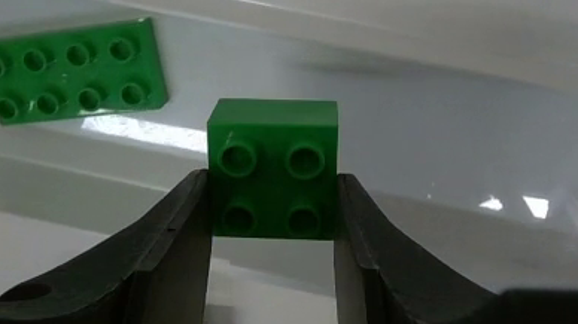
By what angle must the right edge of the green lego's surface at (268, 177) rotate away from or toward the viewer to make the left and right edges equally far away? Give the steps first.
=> Normal (right, down, forward): [-0.02, 0.29, -0.96]
Result: turn it away from the viewer by 3°
